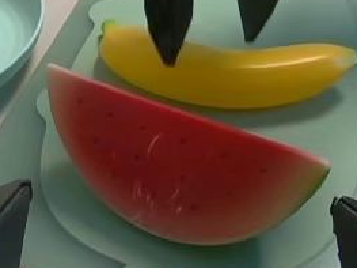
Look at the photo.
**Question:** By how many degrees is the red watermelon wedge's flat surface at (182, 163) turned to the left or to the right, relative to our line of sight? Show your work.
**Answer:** Normal (right, down, forward): (-0.48, 0.26, -0.84)
Result: 30 deg to the left

